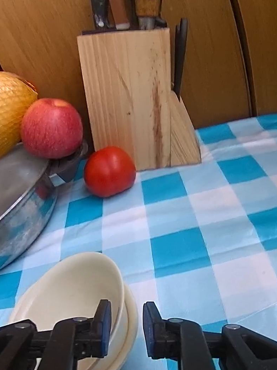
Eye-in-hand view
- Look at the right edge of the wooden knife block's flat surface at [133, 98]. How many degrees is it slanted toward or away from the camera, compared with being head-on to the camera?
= 8° toward.
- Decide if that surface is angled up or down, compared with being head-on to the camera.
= Down.
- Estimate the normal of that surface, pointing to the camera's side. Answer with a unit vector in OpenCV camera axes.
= (-0.12, 0.60, -0.79)
